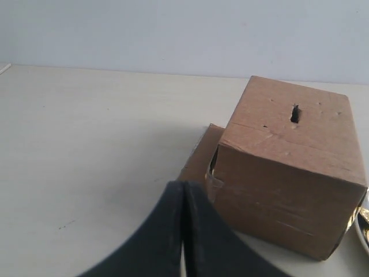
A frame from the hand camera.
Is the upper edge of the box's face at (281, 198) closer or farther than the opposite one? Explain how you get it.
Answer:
Normal (right, down, forward): x=-0.35, y=0.48, z=-0.81
Result: closer
